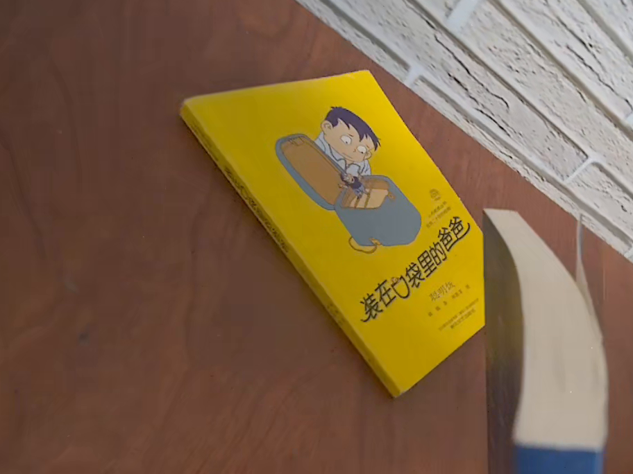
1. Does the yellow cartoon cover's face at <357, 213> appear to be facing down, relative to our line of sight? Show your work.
Normal (right, down, forward): (0.31, -0.47, -0.83)
Result: no
